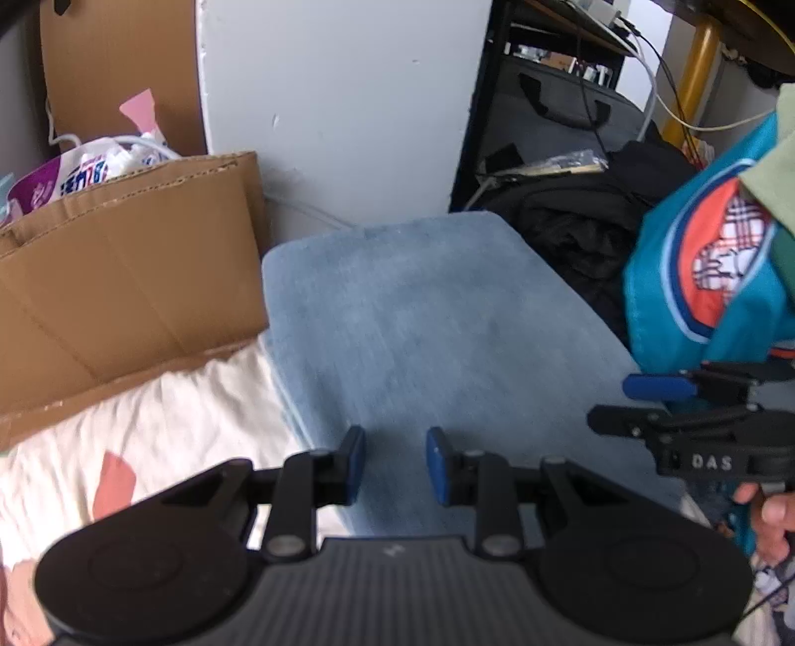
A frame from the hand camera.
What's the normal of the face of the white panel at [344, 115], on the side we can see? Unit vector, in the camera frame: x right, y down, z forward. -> [0.40, 0.69, -0.61]
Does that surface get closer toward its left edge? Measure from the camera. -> Yes.
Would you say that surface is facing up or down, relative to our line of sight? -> Down.
